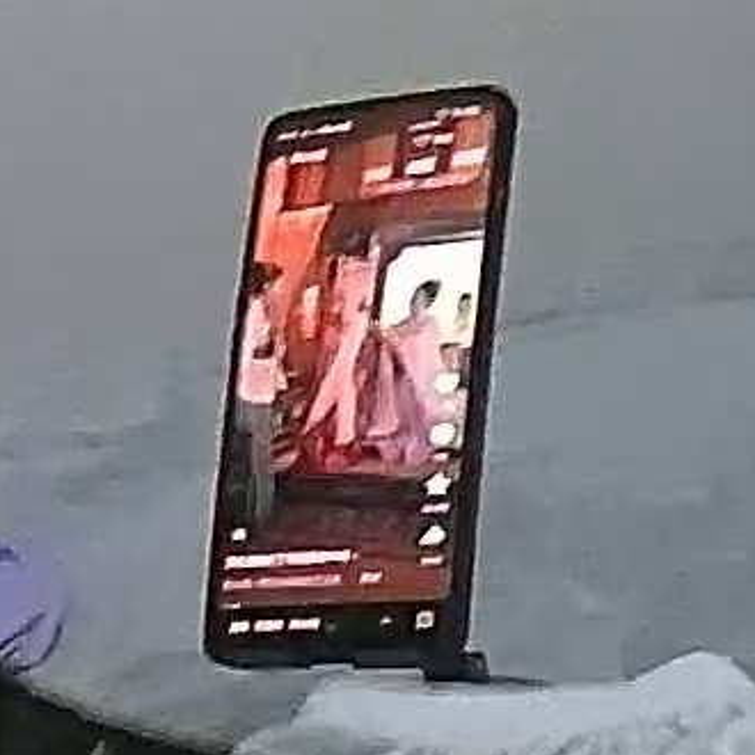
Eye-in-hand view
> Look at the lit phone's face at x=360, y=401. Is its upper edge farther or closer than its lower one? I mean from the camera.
farther
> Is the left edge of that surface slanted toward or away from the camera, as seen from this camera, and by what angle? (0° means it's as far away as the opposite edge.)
27 deg away from the camera
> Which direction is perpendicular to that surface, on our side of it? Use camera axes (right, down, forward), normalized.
[-0.42, -0.29, -0.86]
